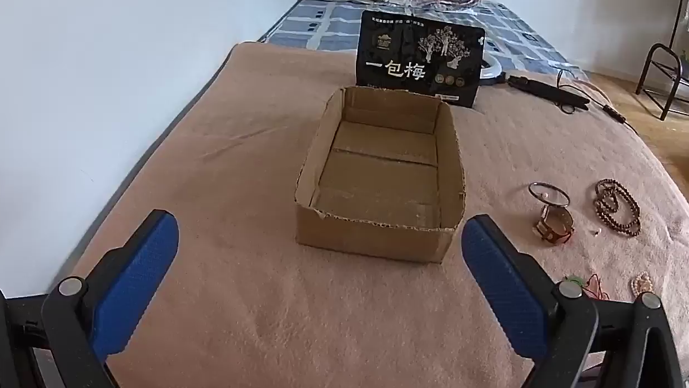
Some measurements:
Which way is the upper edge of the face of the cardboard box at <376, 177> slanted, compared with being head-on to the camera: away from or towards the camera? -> Away.
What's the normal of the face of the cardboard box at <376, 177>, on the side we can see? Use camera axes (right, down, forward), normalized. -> [0.07, -0.71, -0.70]
